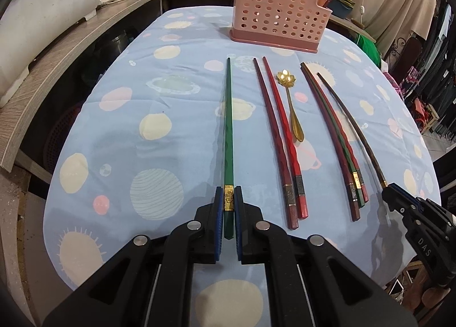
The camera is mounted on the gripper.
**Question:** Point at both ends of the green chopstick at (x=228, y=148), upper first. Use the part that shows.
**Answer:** (x=228, y=57) and (x=229, y=239)

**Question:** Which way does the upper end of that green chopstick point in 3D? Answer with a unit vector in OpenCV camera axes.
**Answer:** x=0.00, y=-0.86, z=0.51

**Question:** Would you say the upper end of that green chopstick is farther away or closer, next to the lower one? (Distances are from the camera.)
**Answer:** farther away

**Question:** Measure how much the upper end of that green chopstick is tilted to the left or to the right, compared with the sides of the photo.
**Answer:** 0°

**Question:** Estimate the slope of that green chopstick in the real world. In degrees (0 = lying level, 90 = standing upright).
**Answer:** 5°

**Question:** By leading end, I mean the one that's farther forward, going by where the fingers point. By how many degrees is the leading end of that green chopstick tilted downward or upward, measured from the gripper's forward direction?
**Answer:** 38° upward

